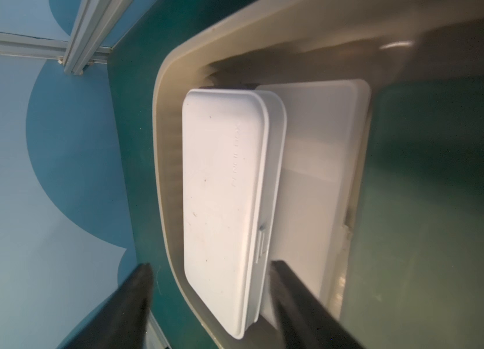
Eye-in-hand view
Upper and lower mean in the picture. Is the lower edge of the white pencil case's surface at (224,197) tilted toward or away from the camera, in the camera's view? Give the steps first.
Normal (right, down, forward): x=-0.63, y=0.20, z=-0.75
Result: away
